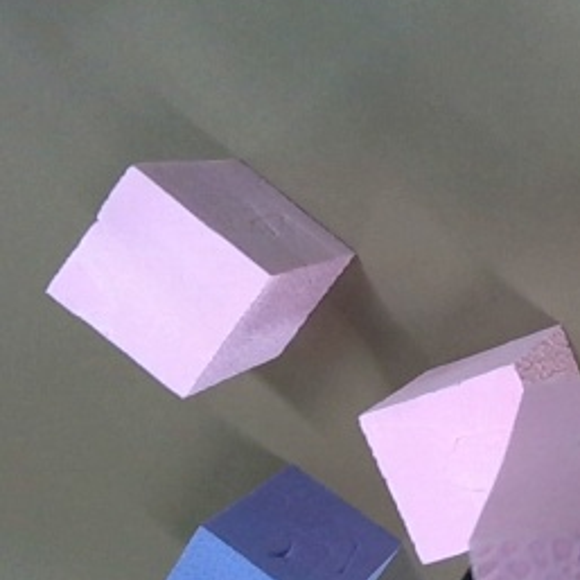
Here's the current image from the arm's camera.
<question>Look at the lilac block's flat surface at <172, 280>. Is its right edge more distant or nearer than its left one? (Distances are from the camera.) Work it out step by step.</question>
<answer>Normal (right, down, forward): x=-0.50, y=0.18, z=-0.85
Result: Nearer</answer>
